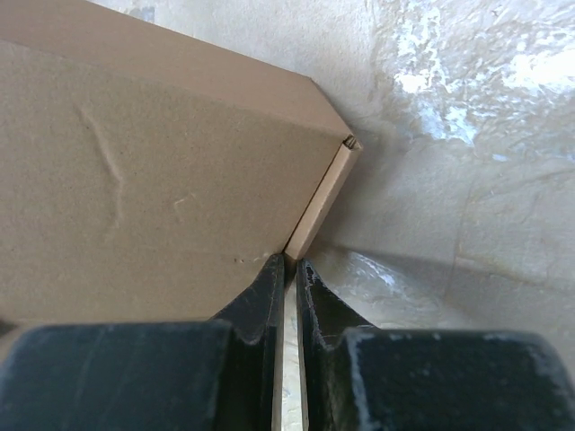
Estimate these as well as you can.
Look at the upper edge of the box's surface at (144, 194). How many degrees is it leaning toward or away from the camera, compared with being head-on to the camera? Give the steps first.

Normal (right, down, forward): x=0.26, y=0.59, z=-0.77
Result: toward by 33°

